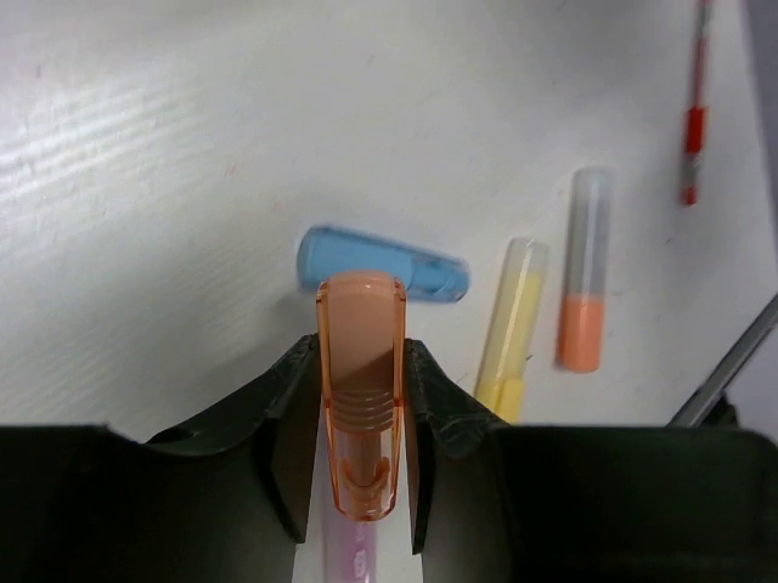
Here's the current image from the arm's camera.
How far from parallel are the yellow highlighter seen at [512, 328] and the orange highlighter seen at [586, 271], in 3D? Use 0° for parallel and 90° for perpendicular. 10°.
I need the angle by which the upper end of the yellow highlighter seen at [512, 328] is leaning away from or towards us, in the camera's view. 3° away from us.
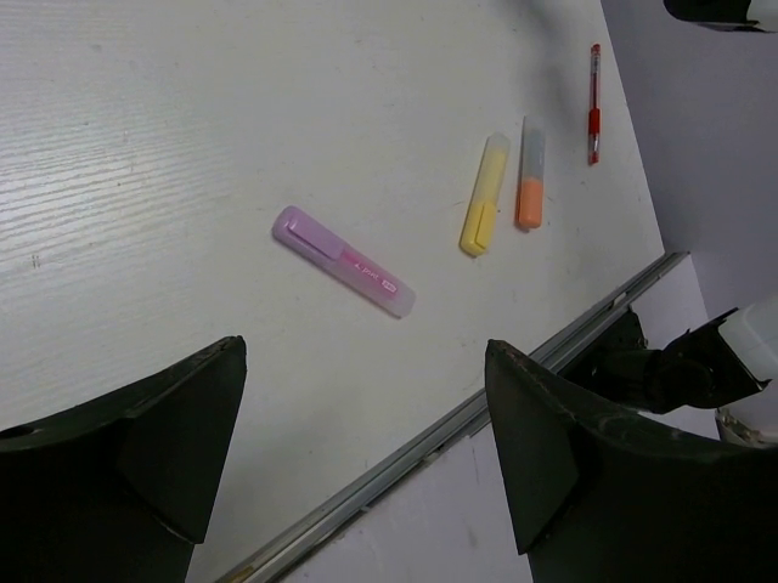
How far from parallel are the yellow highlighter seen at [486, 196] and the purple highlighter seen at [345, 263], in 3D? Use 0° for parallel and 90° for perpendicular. 86°.
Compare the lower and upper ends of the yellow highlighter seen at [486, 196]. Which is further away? The upper end.
